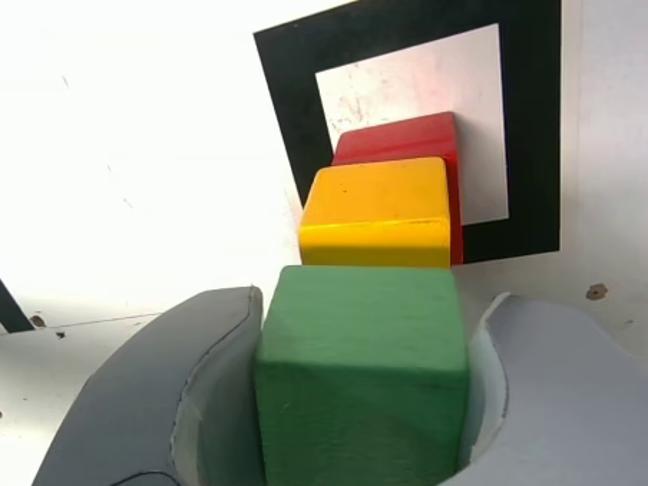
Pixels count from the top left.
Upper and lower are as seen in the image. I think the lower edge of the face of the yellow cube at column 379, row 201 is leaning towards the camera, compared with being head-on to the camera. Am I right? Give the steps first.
Normal (right, down, forward): x=-0.14, y=-0.86, z=-0.50
Result: Yes
